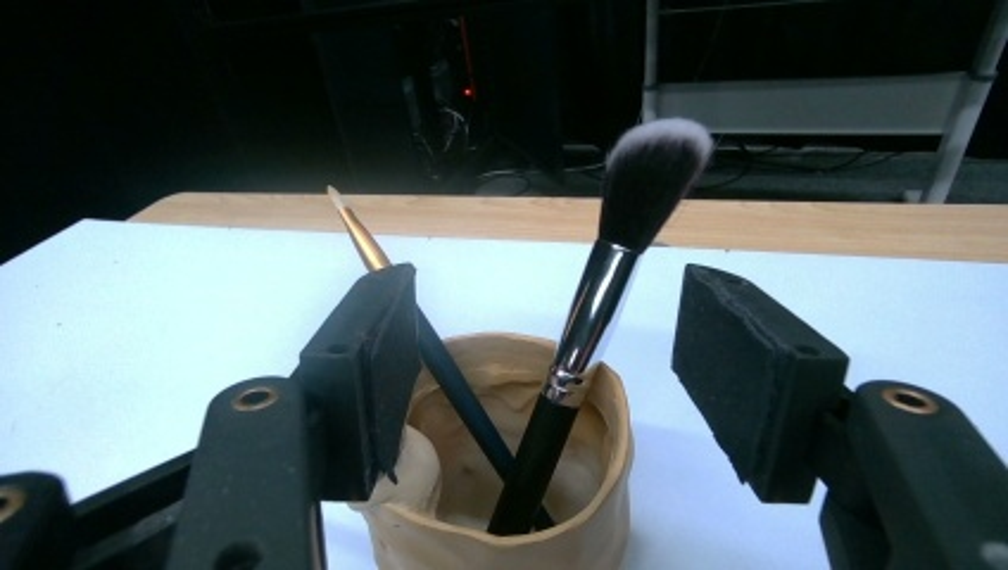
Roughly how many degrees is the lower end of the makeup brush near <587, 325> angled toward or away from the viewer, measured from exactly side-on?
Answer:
13 degrees away
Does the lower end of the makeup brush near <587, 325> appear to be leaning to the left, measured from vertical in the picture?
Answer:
Yes
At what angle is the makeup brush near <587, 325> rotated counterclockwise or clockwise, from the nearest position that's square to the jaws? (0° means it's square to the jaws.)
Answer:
19 degrees CW
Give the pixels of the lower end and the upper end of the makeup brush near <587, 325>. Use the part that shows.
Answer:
<504, 538> and <669, 114>
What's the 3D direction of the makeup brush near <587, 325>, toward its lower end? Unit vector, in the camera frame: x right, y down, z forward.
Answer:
(-0.33, 0.93, 0.17)
